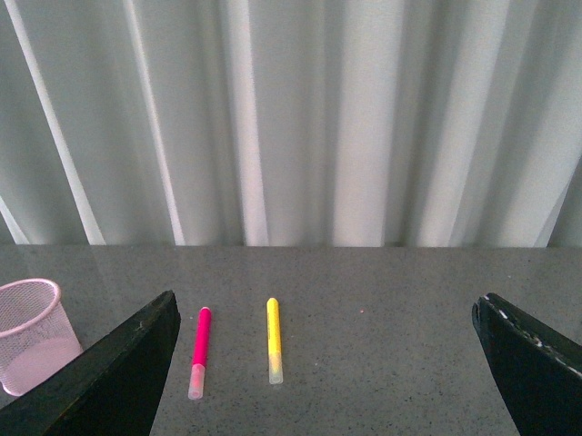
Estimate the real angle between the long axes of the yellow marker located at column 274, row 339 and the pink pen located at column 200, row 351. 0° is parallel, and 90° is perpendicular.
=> 2 degrees
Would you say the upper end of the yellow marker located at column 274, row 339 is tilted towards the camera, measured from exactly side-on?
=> no
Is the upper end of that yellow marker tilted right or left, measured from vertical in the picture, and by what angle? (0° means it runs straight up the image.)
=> left by 3 degrees
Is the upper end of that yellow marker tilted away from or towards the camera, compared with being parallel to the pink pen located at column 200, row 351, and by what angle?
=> away from the camera by 1 degree
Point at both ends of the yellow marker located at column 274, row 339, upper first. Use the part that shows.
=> column 272, row 298 and column 276, row 383
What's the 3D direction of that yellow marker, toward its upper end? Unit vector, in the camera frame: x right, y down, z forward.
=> [-0.08, -0.50, 0.86]
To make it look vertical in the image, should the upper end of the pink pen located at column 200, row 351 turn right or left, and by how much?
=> turn it left by 7 degrees
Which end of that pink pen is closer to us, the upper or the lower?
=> the lower end
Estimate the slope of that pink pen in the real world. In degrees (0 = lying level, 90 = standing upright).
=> 3 degrees
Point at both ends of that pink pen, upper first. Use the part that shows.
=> column 205, row 307 and column 195, row 399
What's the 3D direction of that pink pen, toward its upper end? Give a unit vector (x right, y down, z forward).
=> [-0.11, -0.51, 0.85]
